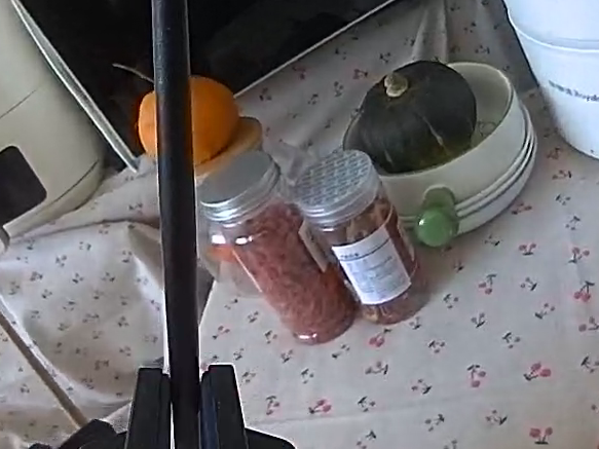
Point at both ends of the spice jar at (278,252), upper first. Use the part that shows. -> (218,168) and (336,336)
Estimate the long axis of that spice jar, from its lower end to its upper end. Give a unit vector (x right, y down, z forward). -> (-0.49, -0.73, -0.48)
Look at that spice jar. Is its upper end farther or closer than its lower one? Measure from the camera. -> closer
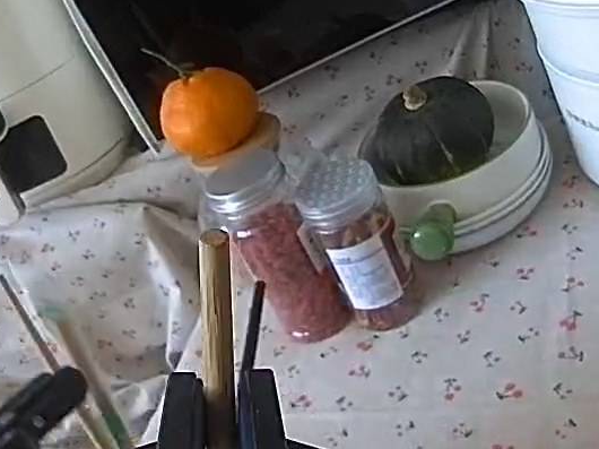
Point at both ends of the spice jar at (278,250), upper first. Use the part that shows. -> (232,160) and (323,340)
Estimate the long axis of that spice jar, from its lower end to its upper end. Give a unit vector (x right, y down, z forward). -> (-0.38, -0.80, -0.46)
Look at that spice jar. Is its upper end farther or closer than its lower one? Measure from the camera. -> closer
